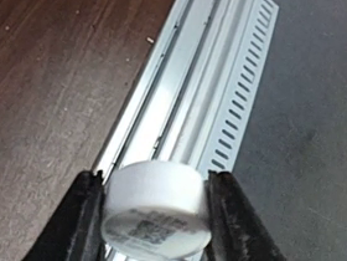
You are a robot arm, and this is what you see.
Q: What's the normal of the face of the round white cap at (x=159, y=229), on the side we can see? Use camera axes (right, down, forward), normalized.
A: [0.01, 0.73, -0.68]
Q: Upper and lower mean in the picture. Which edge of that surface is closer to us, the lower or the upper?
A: Upper
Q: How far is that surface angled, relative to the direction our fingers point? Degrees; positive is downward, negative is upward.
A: 1
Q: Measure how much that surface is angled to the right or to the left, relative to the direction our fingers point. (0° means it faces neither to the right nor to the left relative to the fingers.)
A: Left by 1 degree
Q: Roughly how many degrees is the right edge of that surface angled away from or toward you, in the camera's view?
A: Toward by 3 degrees
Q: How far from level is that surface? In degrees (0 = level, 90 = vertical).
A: 61 degrees
